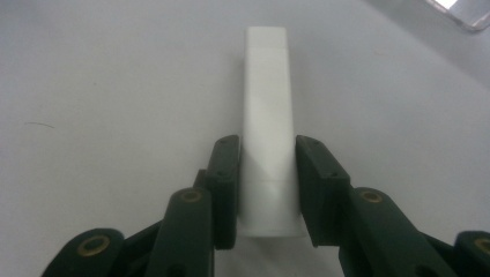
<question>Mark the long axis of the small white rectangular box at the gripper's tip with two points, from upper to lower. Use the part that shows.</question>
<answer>(267,26) and (269,237)</answer>
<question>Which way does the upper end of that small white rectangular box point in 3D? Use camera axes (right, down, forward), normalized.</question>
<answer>(0.02, -0.94, 0.34)</answer>
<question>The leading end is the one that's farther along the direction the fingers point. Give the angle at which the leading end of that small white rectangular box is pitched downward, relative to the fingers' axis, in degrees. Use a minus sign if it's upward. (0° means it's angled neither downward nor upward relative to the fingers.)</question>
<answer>-52</answer>
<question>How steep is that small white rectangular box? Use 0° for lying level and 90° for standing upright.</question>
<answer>4 deg.</answer>
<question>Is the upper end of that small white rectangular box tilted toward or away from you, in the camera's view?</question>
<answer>Away.</answer>
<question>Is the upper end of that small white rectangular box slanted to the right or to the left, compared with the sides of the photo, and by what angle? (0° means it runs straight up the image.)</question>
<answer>1 deg left.</answer>
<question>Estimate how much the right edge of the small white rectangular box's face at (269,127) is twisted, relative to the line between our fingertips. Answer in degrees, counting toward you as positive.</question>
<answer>-1</answer>
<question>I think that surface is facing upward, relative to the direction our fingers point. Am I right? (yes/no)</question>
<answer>Yes.</answer>
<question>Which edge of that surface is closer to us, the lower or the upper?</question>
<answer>Lower.</answer>
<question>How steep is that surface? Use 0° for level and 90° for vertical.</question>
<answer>4 deg.</answer>
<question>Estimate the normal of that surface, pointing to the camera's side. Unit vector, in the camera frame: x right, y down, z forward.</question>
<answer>(0.02, -0.34, -0.94)</answer>
